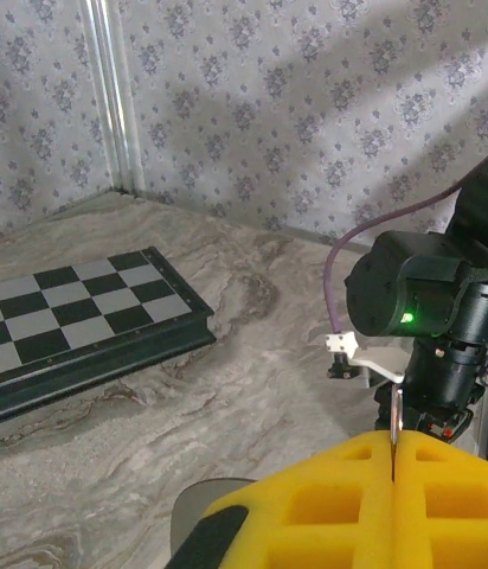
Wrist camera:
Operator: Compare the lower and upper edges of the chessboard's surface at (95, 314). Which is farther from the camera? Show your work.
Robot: Normal (right, down, forward): x=-0.02, y=-0.84, z=-0.54
Result: upper
